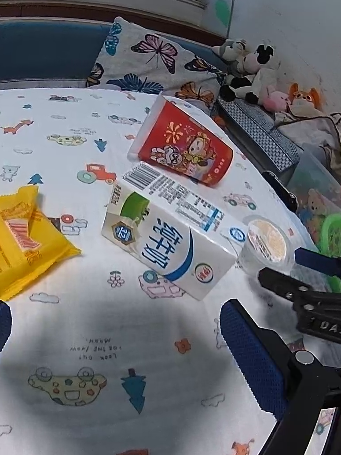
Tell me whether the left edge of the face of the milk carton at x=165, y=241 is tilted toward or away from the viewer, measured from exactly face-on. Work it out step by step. Normal (right, down, forward): x=-0.43, y=0.53, z=-0.73
Result: away from the viewer
